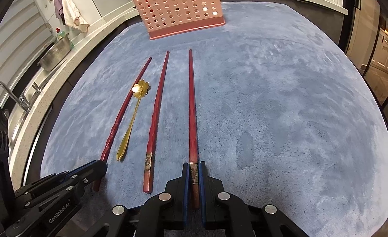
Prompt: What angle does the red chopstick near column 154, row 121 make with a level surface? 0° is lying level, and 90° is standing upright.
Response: 1 deg

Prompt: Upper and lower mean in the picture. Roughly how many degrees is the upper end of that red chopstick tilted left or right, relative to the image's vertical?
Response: 8 deg right

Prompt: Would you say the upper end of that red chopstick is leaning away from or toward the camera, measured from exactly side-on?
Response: away

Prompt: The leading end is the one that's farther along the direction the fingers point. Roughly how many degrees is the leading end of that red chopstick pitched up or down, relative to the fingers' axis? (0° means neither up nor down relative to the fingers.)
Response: 44 deg up

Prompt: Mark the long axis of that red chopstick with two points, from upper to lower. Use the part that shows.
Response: column 168, row 50 and column 147, row 193

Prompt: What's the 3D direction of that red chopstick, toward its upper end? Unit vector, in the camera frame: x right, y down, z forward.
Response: (-0.02, -0.81, 0.59)

